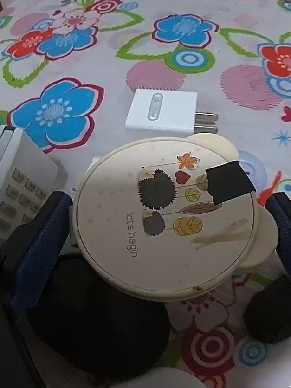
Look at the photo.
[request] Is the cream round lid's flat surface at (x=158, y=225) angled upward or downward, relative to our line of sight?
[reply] up
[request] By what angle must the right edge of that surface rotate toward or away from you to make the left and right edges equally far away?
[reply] turn it 3 degrees away from me
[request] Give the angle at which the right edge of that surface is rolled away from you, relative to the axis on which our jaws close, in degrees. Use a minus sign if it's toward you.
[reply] -1
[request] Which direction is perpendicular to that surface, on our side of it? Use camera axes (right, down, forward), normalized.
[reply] (-0.08, -0.55, -0.83)
